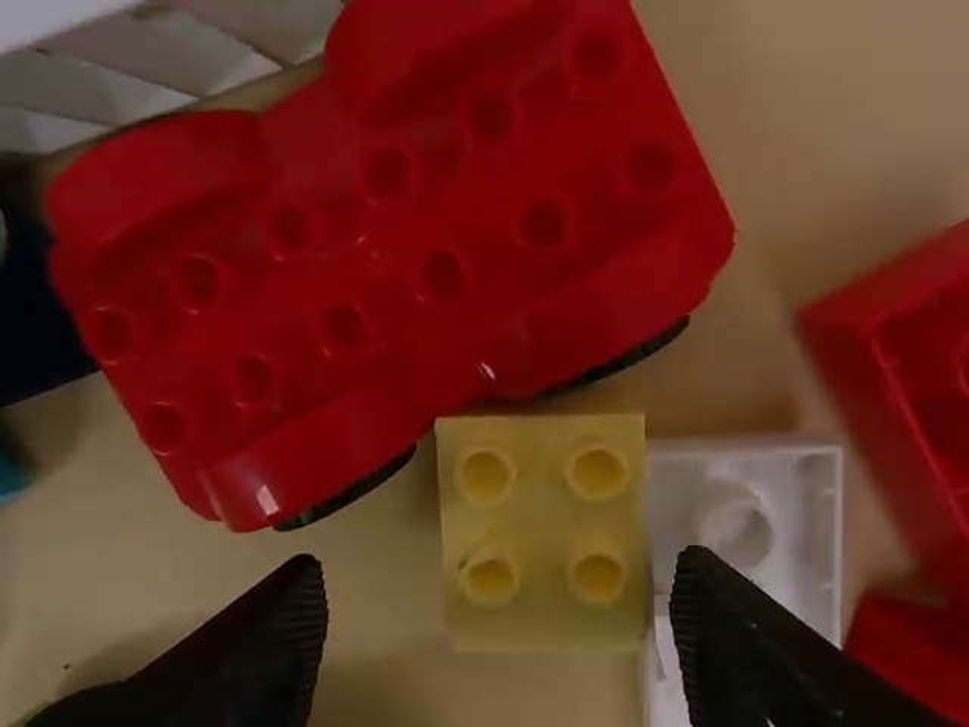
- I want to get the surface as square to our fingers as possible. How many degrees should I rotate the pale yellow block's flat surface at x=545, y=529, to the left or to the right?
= Turn it right by 4°
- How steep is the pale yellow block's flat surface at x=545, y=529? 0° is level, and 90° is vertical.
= 3°
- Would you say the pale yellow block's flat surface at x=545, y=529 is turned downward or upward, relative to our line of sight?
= Down
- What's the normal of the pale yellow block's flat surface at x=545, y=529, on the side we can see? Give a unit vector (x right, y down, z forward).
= x=-0.08, y=0.09, z=-0.99
